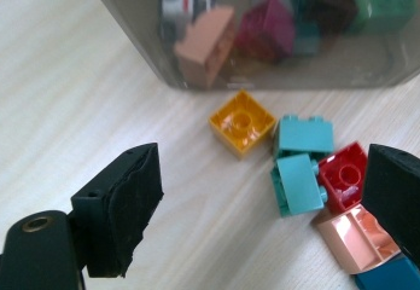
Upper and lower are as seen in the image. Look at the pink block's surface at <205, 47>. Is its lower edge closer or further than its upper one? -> Further
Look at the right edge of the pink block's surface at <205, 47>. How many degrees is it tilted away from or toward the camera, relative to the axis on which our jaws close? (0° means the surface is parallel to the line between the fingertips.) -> 1 degree toward the camera
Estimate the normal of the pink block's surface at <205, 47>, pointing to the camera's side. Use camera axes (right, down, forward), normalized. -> (-0.04, 0.97, -0.23)
